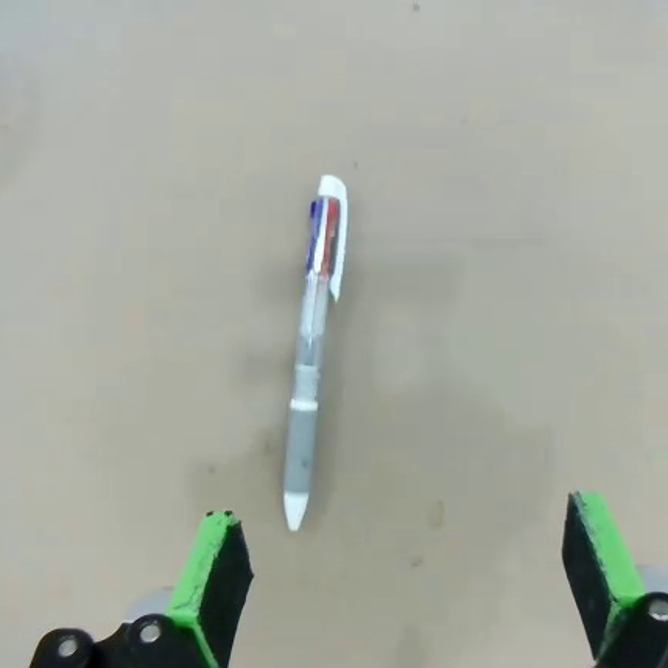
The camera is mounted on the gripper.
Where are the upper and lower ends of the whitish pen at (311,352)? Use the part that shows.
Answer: (336,176) and (291,530)
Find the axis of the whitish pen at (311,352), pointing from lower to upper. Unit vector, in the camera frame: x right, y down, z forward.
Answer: (0.13, -0.99, 0.00)
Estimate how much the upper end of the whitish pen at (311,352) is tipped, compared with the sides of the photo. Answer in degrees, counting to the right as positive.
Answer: 7
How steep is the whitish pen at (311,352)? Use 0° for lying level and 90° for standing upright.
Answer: 0°.
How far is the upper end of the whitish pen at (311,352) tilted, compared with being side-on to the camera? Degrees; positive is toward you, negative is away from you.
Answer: 2
